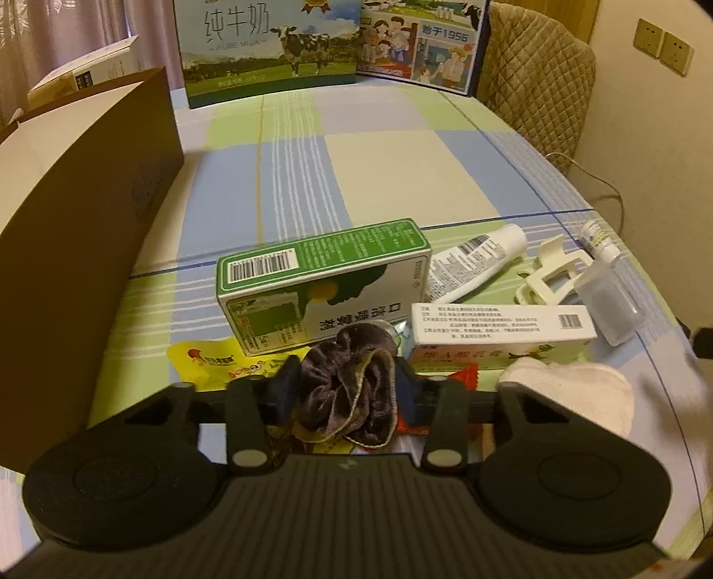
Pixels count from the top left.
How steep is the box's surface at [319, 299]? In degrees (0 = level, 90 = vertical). 81 degrees
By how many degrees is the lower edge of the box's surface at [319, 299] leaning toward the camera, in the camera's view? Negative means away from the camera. -46
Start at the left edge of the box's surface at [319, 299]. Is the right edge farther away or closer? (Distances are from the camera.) farther away
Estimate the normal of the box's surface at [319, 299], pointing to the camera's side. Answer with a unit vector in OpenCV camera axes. (0.29, 0.68, -0.67)
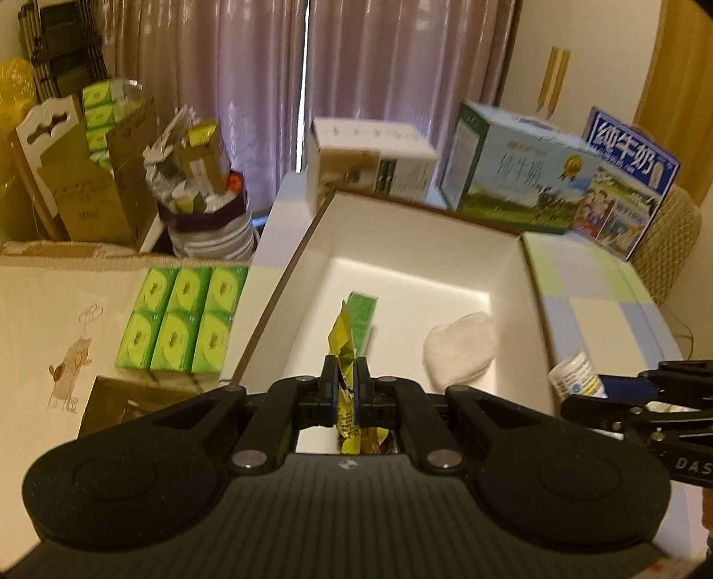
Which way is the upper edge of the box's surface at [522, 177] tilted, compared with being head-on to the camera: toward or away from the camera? toward
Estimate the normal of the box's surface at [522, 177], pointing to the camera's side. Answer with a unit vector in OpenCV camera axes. (0.09, 0.74, -0.67)
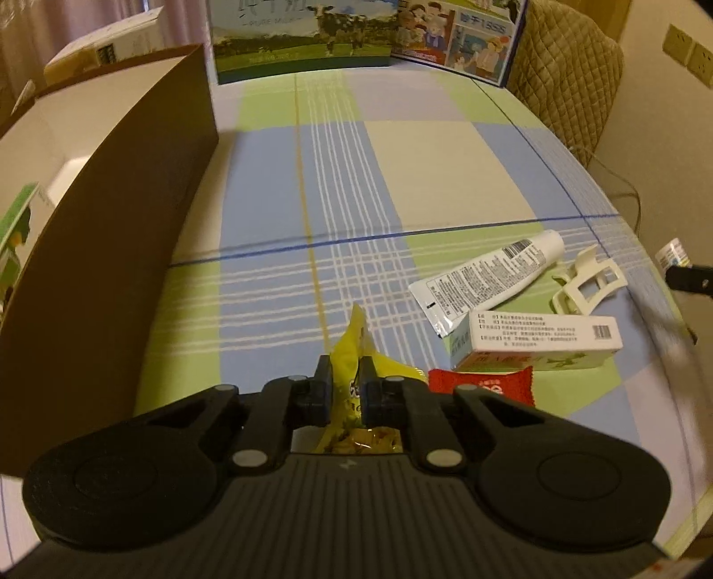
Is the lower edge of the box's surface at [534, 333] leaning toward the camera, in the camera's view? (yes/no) yes
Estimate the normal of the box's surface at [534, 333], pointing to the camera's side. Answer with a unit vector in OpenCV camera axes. (0.07, -0.51, -0.86)
